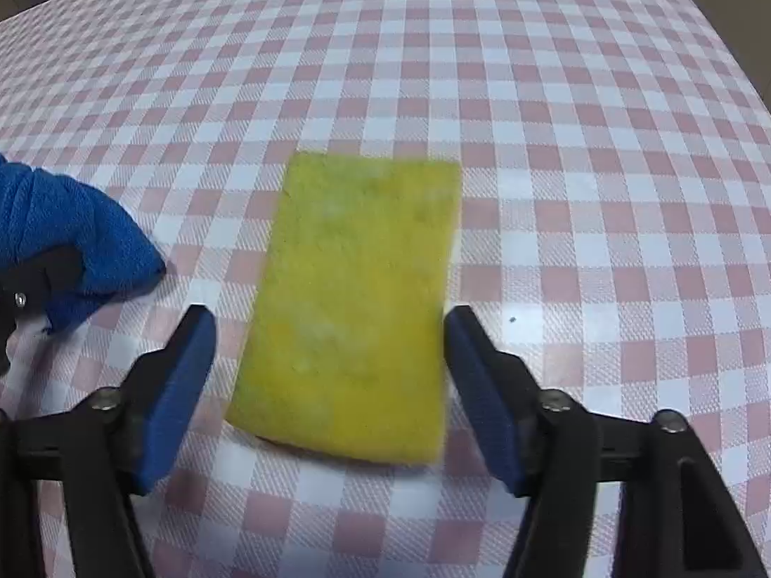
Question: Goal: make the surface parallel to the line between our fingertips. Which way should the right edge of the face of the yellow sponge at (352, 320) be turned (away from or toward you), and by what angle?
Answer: Turn it 11° away from me

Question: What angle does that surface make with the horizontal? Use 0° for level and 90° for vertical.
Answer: 9°

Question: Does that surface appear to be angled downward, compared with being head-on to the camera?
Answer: No

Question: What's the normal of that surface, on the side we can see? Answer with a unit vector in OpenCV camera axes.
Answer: x=-0.06, y=-0.26, z=-0.96

